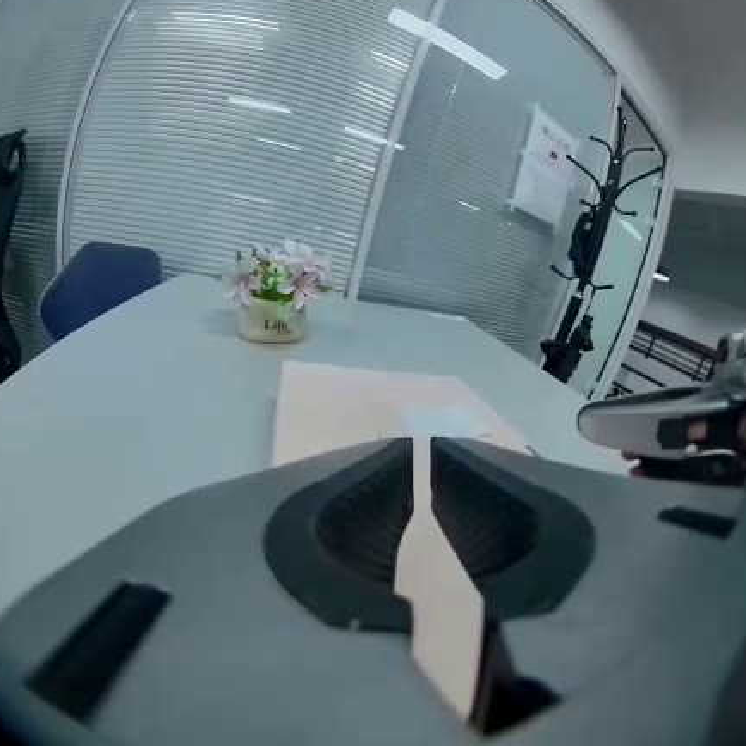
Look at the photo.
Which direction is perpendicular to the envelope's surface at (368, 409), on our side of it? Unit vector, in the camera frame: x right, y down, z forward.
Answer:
(0.23, -0.83, -0.51)
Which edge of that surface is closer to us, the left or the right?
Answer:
Left
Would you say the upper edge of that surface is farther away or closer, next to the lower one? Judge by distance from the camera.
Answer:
Farther away
